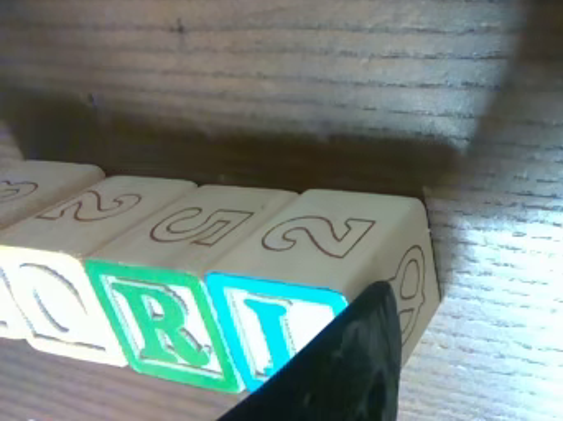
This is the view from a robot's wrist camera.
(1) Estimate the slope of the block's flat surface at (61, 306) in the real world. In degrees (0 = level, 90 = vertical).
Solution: 1°
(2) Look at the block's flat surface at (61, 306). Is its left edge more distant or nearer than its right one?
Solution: more distant
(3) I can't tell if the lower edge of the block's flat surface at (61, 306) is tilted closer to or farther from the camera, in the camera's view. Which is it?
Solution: farther
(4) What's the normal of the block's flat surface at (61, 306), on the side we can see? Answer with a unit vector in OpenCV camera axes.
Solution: [-0.60, 0.48, -0.64]
